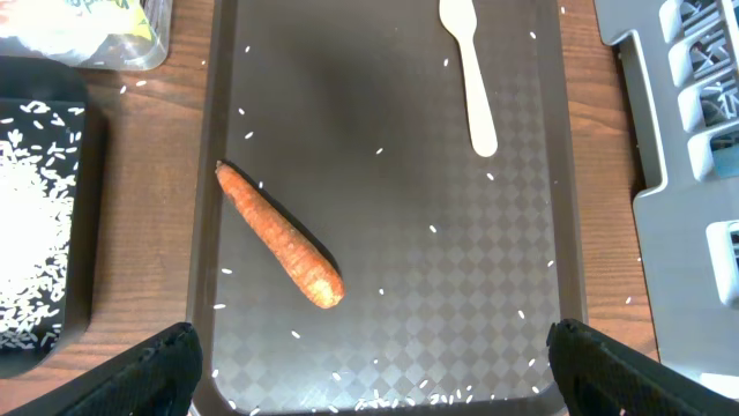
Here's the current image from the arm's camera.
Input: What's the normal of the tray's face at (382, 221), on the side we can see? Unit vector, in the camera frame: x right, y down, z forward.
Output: x=0.18, y=-0.17, z=-0.97
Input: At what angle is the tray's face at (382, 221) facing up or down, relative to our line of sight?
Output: 8 degrees up
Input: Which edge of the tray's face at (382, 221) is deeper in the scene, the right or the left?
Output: The right edge
